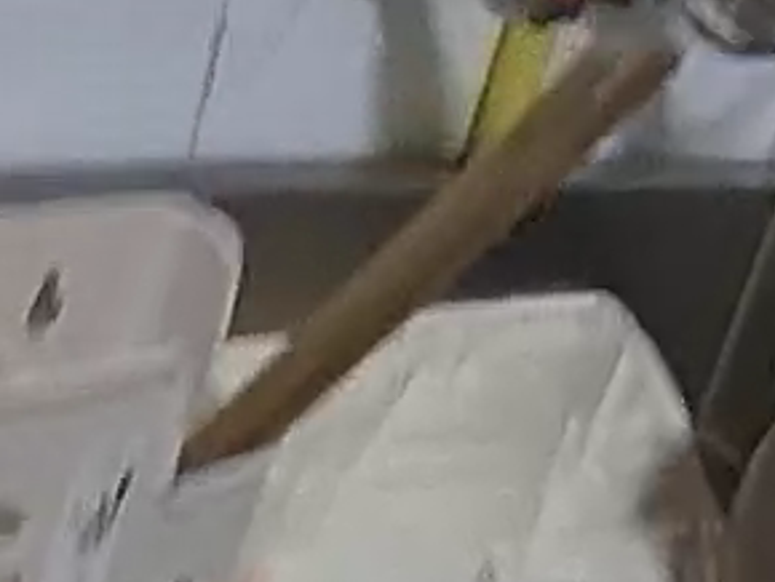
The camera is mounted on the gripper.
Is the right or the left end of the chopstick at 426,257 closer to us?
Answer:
The right end.
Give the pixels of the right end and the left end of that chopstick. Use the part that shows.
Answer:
659,41 and 191,474
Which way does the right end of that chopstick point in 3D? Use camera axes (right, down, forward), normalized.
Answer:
[0.68, -0.63, -0.37]
